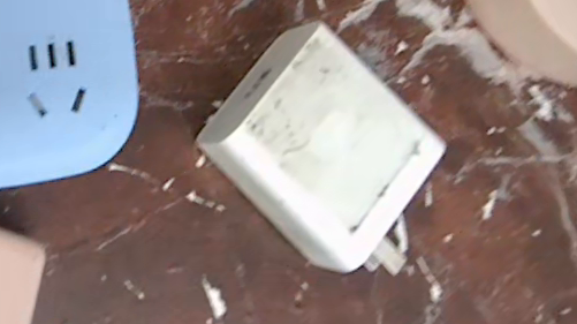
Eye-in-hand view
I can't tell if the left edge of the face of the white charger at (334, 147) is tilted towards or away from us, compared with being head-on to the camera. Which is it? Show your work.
Normal (right, down, forward): (0.44, -0.01, -0.90)
Result: Towards us
